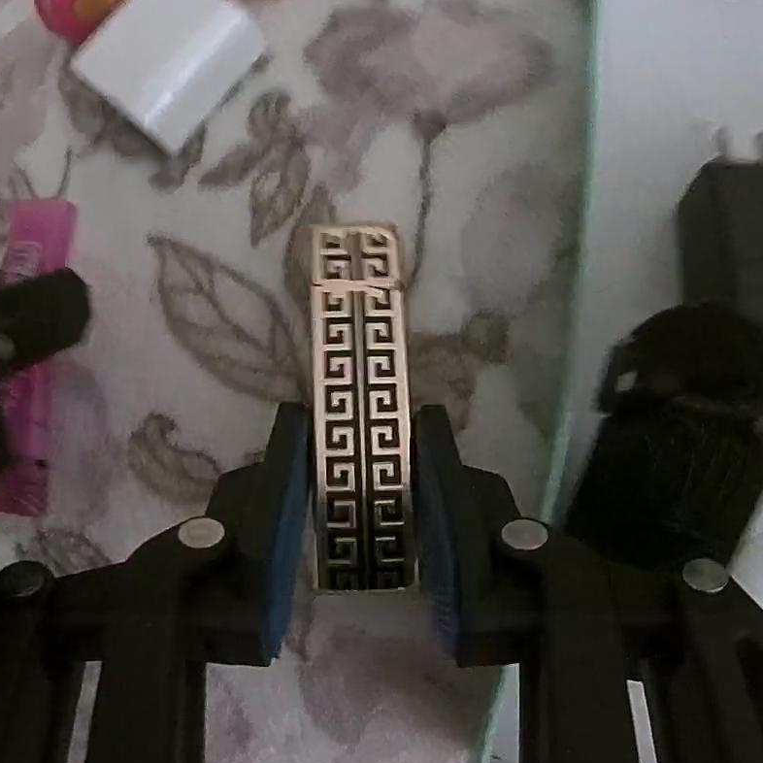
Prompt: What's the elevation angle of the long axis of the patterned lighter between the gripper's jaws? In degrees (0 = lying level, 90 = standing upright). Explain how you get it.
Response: Ends: upper (355, 223); lower (370, 591)
Axis, lower to upper (right, down, forward): [-0.05, -0.97, 0.25]
Up: [-0.12, -0.11, -0.99]
Result: 8 degrees

